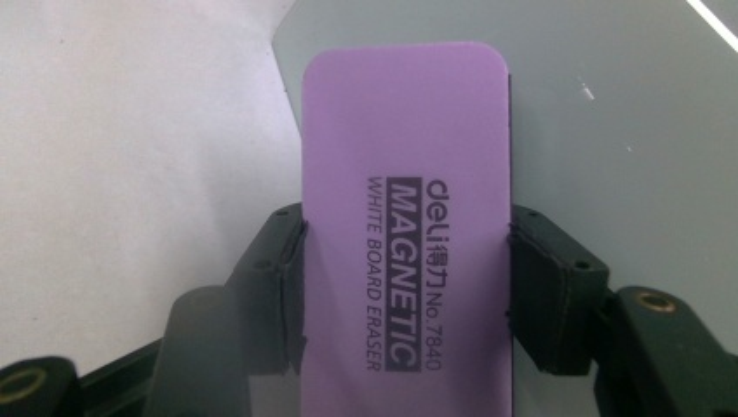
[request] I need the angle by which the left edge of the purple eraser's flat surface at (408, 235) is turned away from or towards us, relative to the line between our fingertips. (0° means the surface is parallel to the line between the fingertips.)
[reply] Away by 7°
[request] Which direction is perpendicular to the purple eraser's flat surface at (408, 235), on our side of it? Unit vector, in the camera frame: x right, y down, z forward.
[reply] (-0.12, -0.09, -0.99)
